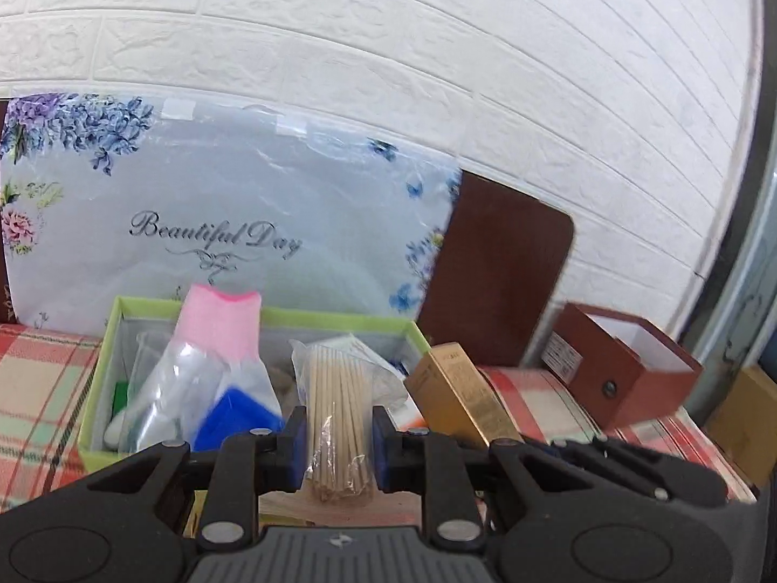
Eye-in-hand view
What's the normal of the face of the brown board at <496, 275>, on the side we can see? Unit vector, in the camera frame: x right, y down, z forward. x=0.33, y=0.42, z=-0.84
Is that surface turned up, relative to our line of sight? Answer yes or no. no
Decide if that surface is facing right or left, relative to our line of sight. right
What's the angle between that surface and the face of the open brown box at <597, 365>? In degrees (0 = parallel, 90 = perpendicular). 89 degrees
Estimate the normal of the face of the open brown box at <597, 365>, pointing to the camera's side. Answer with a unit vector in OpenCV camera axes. x=-0.89, y=-0.12, z=-0.43
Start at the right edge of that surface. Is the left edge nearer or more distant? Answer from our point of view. more distant
